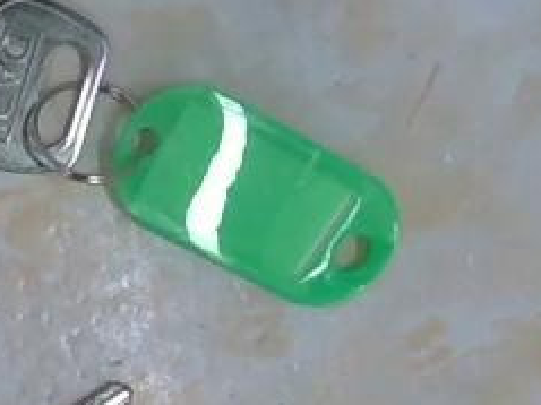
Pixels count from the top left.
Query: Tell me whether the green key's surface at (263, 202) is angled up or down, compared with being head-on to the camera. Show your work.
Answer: Normal (right, down, forward): x=0.32, y=0.17, z=-0.93
Result: down
